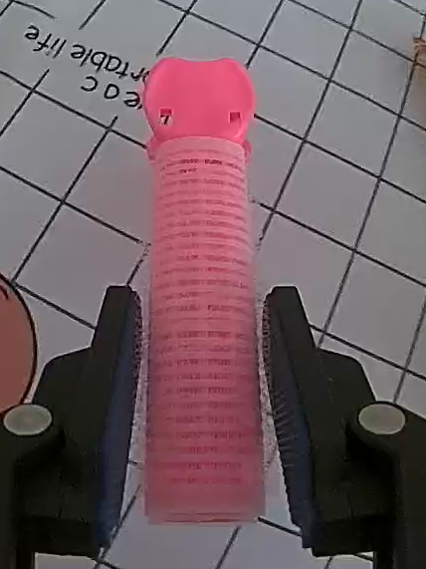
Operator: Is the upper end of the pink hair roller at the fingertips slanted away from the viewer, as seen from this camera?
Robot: Yes
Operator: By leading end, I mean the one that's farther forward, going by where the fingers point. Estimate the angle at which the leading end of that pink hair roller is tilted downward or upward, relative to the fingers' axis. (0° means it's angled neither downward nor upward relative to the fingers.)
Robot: 45° upward
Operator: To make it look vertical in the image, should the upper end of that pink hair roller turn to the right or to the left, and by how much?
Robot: 0°
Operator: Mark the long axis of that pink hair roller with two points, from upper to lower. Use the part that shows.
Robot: (200,59) and (200,524)
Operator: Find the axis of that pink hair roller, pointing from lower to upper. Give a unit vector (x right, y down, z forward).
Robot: [-0.01, -0.95, 0.30]
